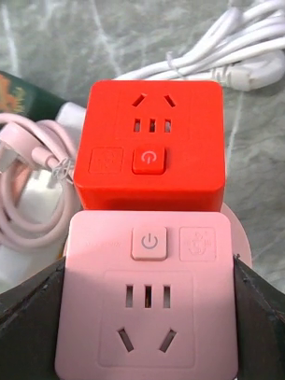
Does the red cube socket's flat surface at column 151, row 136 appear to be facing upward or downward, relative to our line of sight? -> Up
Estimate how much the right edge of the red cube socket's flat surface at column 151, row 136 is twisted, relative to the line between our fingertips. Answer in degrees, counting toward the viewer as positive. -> 7
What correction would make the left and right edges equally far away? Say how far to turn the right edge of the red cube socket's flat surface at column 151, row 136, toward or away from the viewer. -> Turn it away from the viewer by 11°
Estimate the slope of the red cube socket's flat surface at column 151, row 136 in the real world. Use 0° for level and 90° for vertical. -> 26°
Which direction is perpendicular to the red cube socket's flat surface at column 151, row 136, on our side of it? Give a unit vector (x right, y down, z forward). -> (-0.18, -0.46, -0.87)
